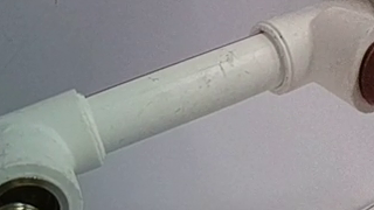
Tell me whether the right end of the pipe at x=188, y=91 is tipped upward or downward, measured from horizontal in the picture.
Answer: upward
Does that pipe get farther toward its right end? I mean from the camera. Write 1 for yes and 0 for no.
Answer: 1
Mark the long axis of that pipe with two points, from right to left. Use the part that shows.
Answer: x=278, y=54 and x=97, y=128
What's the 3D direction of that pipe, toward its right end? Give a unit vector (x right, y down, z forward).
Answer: [0.85, -0.35, 0.38]
